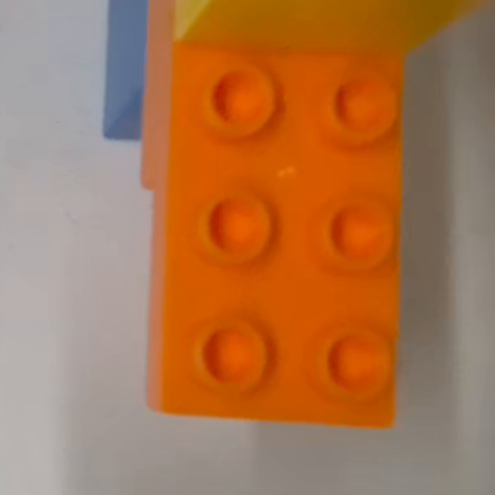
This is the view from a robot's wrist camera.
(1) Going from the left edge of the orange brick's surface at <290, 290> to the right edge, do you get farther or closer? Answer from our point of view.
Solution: farther
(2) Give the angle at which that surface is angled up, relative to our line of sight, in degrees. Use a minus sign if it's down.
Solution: 1
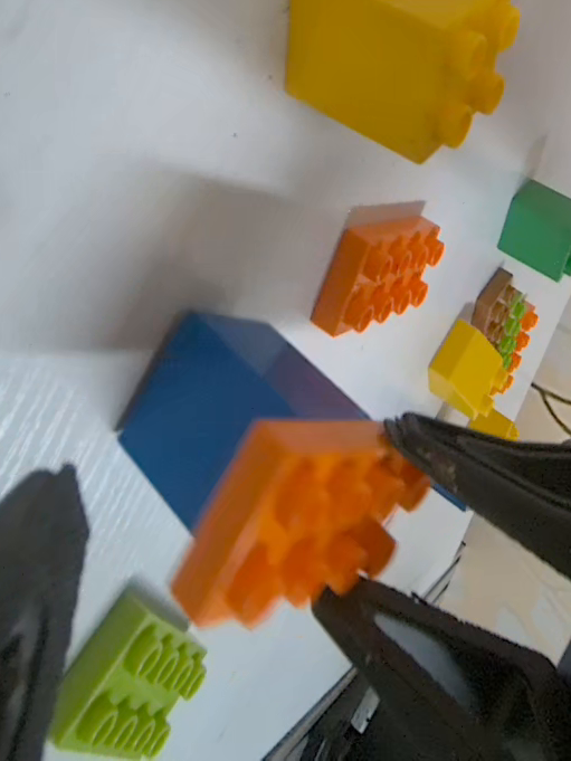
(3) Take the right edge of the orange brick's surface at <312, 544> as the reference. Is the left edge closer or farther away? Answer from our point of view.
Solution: closer
